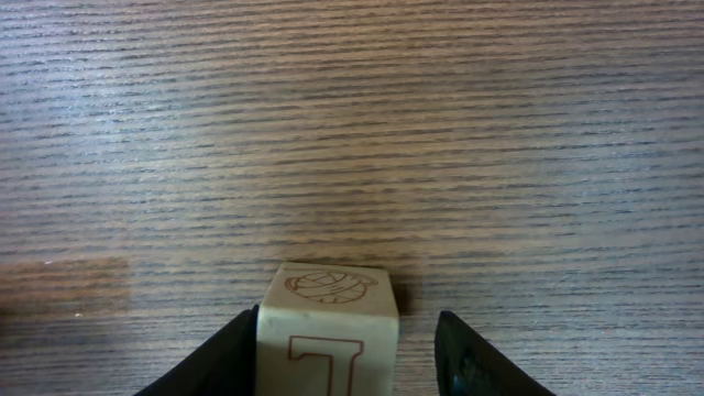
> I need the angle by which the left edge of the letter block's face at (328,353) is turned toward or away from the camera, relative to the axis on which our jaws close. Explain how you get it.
Normal (right, down, forward): [0.03, 0.09, -1.00]
Line between the fingertips: [1.00, 0.01, 0.00]
Result: Toward the camera by 1°
